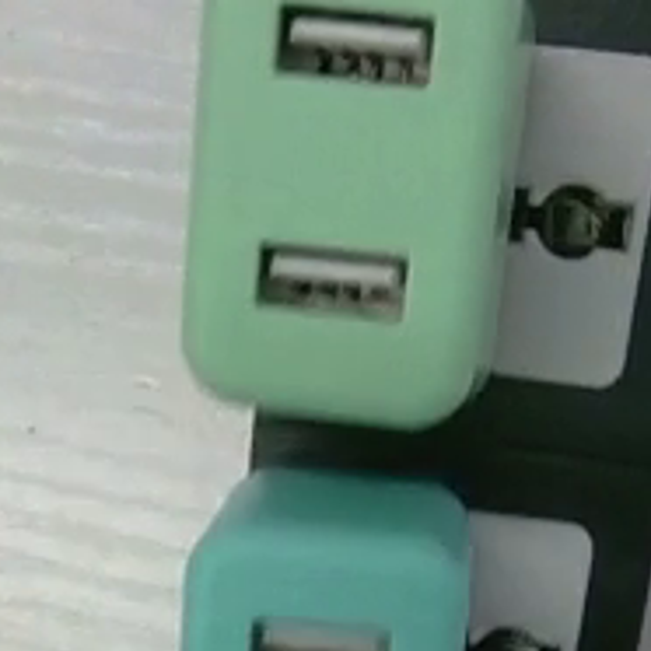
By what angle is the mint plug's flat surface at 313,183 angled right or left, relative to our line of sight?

left by 8°

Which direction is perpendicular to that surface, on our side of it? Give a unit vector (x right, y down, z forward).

x=-0.14, y=0.02, z=-0.99

